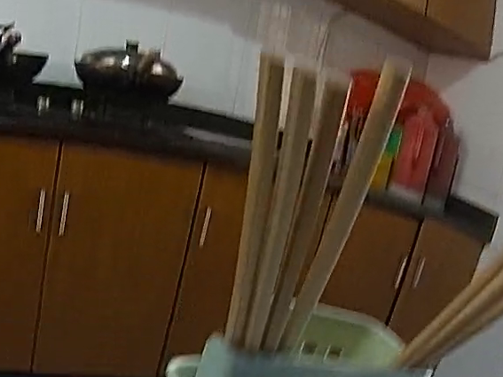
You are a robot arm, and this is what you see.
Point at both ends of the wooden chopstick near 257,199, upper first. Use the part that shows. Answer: 273,54 and 232,345
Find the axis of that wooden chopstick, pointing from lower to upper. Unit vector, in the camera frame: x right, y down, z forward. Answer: (0.13, -0.84, -0.52)
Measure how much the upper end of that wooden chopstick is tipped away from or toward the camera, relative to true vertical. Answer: Toward the camera by 25 deg.
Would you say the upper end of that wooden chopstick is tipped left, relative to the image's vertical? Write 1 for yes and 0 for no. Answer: 0
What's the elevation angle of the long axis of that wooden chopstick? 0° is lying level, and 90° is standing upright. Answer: 65 deg.
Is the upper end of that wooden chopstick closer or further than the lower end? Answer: Closer.
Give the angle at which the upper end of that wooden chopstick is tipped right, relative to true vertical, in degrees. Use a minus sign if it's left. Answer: -6
